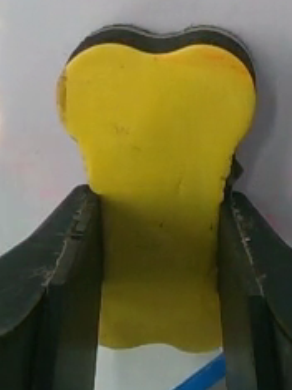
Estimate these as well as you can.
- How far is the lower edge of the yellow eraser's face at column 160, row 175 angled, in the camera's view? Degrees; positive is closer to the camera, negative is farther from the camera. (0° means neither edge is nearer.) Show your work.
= Normal (right, down, forward): [-0.06, 0.39, -0.92]
Result: -21
